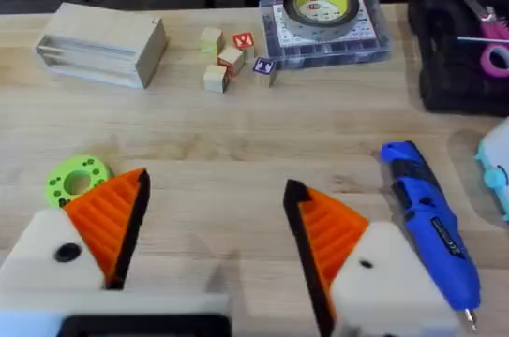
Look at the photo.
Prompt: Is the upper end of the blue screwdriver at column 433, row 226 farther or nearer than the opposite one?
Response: Farther.

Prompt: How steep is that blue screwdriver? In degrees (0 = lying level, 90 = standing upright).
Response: 2°.

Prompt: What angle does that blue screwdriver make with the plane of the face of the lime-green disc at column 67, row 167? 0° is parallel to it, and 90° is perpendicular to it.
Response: 2°.

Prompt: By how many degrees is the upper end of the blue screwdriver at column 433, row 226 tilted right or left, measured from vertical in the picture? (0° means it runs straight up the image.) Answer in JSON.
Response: {"direction": "left", "degrees": 23}

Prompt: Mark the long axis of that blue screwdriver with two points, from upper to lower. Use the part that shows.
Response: column 396, row 140 and column 478, row 330

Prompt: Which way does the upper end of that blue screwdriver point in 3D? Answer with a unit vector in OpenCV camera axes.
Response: (-0.16, -0.88, 0.46)

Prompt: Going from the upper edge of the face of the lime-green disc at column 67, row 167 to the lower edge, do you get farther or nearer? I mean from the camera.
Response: Nearer.

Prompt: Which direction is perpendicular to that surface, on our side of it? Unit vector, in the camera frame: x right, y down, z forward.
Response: (0.03, -0.43, -0.90)

